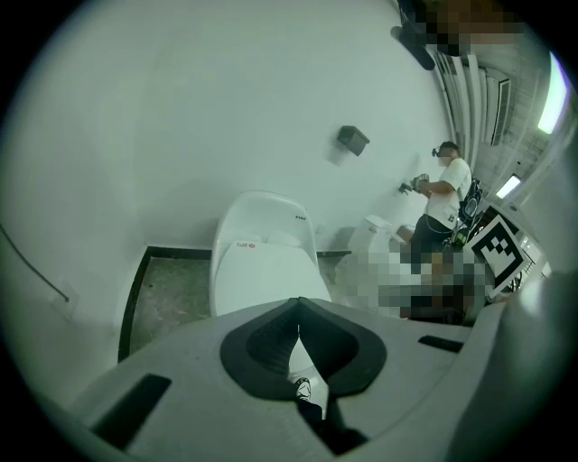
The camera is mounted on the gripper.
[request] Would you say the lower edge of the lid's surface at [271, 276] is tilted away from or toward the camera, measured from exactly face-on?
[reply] Toward the camera.
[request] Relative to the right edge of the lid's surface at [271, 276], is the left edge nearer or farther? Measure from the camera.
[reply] Nearer.
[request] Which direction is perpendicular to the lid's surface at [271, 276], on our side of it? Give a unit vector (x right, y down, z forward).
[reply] [0.38, -0.74, -0.56]
